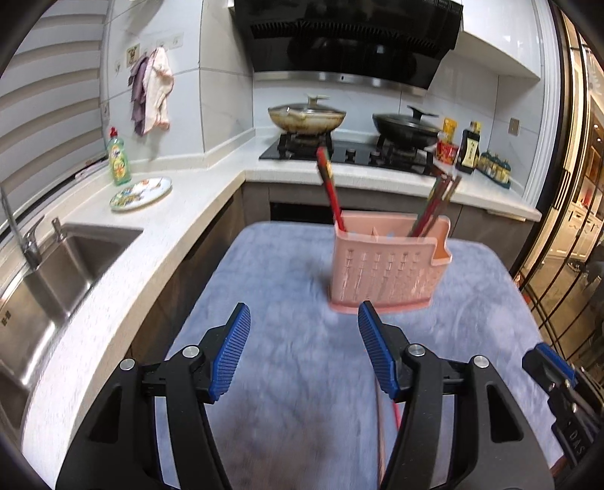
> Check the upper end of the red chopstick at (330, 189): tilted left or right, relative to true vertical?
left
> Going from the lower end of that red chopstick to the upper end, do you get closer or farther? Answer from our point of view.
closer
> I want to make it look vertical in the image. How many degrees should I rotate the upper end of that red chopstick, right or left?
turn it 16° right
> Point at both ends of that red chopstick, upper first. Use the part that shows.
(318, 147) and (342, 232)
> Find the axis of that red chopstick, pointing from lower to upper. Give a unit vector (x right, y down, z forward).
(-0.29, -0.89, -0.34)
